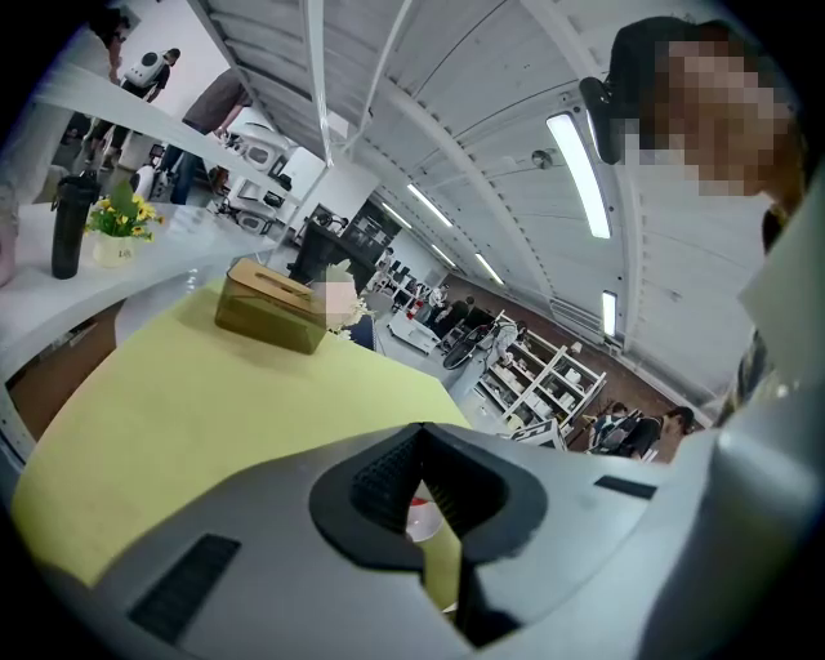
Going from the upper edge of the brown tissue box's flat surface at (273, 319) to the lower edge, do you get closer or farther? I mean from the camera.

farther

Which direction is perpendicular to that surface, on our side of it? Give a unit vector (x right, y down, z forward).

(0.47, 0.57, -0.68)

